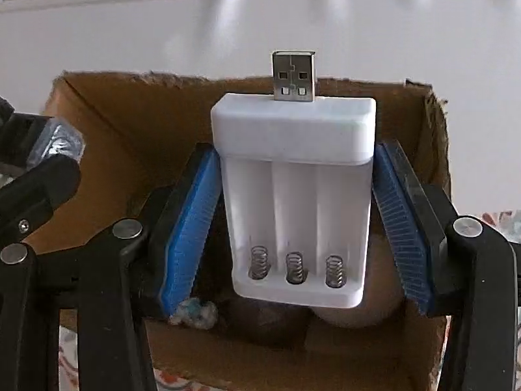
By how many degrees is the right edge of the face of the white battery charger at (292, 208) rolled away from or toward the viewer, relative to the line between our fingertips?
7° toward the viewer.
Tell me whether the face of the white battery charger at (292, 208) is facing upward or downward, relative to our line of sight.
Downward.
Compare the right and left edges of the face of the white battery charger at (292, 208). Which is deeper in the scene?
The left edge.
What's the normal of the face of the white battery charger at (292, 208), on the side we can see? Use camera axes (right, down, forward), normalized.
x=-0.21, y=0.48, z=-0.85
